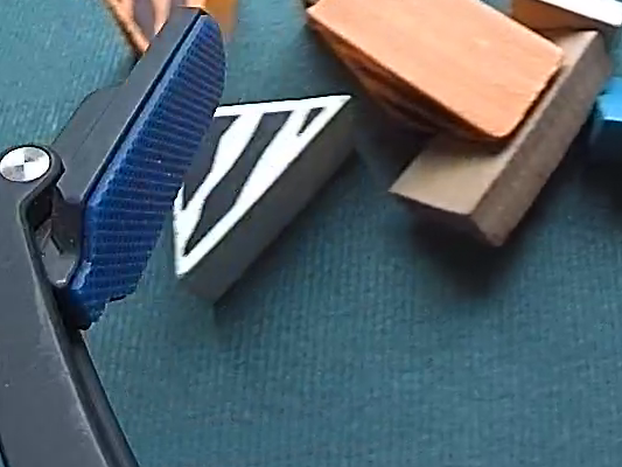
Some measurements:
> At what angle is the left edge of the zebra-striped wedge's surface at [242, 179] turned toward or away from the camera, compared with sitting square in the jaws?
1° toward the camera.
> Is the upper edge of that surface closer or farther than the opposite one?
Farther.
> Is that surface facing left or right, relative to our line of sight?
Left.
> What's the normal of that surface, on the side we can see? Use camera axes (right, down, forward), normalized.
(-0.12, -0.27, -0.95)
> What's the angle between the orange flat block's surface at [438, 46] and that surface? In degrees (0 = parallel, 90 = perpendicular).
0°.
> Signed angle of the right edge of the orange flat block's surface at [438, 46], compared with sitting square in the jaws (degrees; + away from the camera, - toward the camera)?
2
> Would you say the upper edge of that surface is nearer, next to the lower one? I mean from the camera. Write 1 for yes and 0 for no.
0
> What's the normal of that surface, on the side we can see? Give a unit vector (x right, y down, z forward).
(-0.11, -0.28, -0.95)
